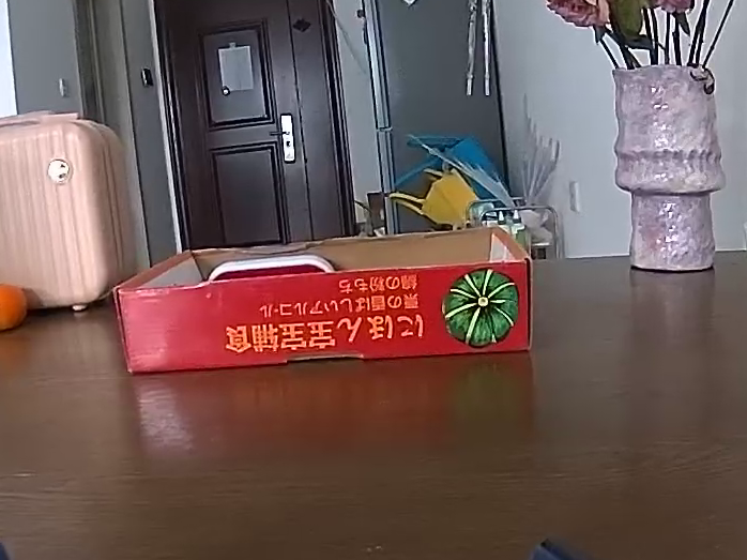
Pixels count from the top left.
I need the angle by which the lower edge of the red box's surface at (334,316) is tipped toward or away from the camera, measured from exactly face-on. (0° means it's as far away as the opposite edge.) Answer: Away by 16 degrees.
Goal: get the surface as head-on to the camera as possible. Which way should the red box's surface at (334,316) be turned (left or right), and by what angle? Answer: Turn it right by 5 degrees.
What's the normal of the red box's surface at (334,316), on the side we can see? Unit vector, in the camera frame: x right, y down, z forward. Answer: x=-0.04, y=0.22, z=-0.97
